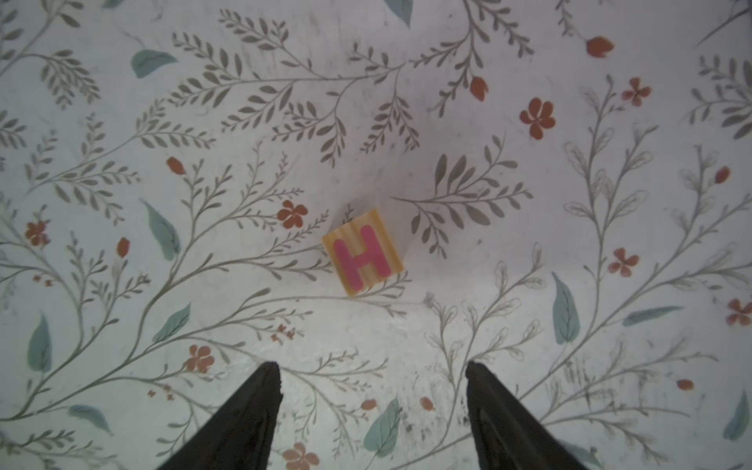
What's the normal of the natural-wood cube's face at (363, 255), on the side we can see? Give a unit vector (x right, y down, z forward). x=-0.04, y=0.12, z=-0.99
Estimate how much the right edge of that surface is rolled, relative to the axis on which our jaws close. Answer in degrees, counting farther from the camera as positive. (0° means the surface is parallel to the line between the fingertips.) -3
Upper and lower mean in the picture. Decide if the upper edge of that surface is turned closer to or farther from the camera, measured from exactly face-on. closer to the camera
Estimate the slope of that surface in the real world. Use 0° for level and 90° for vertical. 0 degrees
